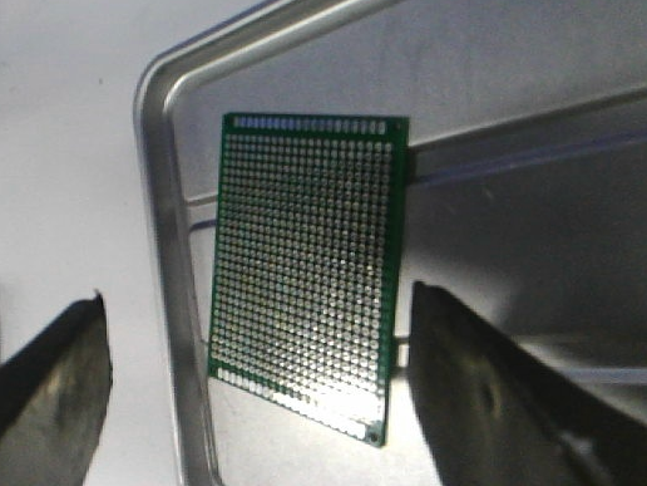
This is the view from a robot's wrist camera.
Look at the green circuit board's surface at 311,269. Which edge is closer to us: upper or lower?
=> The upper edge
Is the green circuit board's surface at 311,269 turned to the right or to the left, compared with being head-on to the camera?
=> To the left
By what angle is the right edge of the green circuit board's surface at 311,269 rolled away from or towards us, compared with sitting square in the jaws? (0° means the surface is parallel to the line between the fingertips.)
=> Towards us by 40°
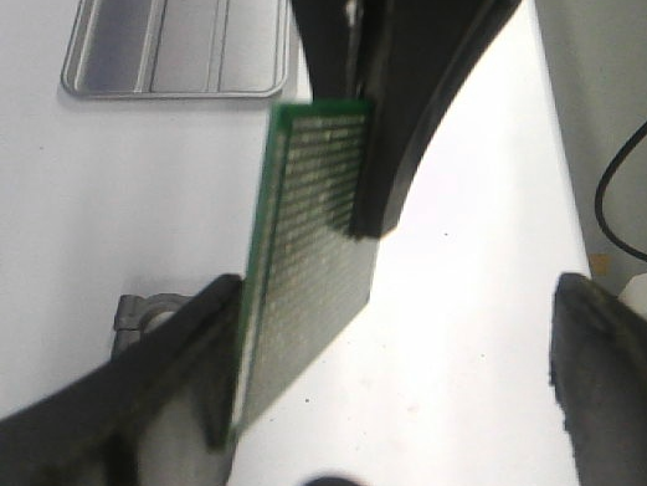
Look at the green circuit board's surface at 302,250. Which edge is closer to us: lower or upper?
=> The upper edge
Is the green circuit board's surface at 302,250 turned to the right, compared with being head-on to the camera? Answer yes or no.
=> Yes
